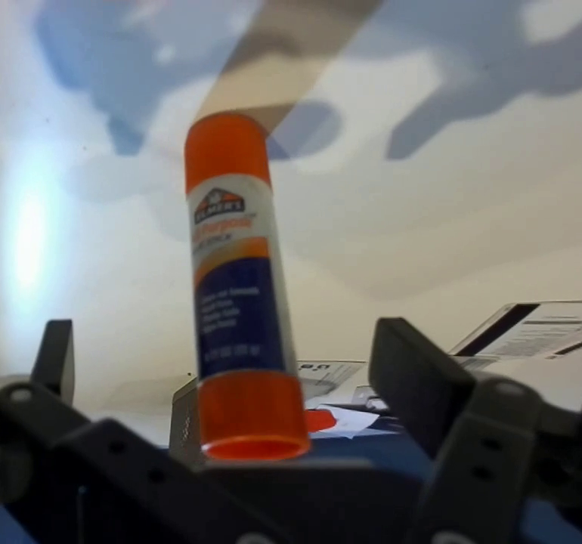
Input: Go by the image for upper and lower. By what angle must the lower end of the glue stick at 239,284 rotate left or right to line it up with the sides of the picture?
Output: turn it left by 6 deg
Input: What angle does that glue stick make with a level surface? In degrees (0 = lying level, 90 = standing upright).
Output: 86 deg
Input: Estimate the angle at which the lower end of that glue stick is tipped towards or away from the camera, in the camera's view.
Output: towards the camera by 26 deg
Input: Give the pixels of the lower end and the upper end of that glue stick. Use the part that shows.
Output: 259,460 and 220,113
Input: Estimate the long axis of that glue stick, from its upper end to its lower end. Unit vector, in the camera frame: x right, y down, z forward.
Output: x=0.13, y=0.90, z=-0.40
